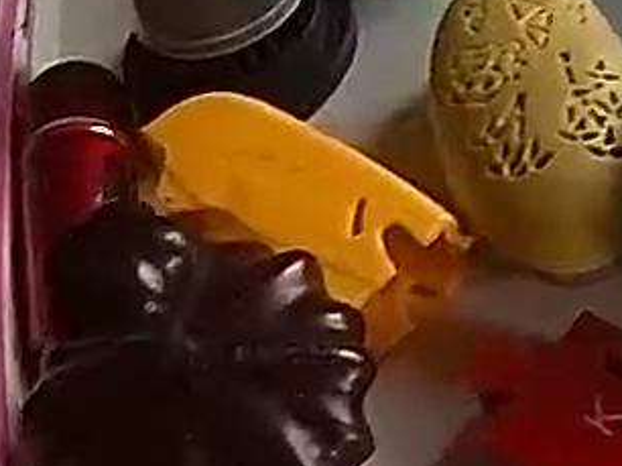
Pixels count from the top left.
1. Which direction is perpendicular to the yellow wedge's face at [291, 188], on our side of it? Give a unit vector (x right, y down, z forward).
x=-0.18, y=-0.53, z=-0.83
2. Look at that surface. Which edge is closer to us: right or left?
Right
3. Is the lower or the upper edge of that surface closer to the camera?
Lower
